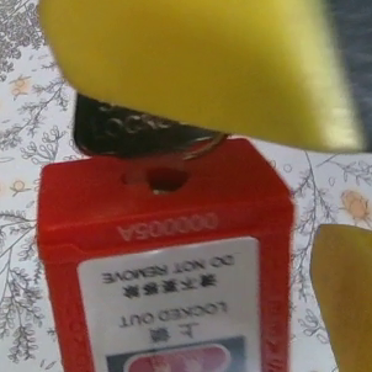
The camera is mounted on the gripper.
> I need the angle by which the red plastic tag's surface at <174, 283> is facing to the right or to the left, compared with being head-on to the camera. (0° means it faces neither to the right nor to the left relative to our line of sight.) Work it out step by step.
Normal (right, down, forward): (0.20, 0.53, -0.82)
Result: 13° to the right
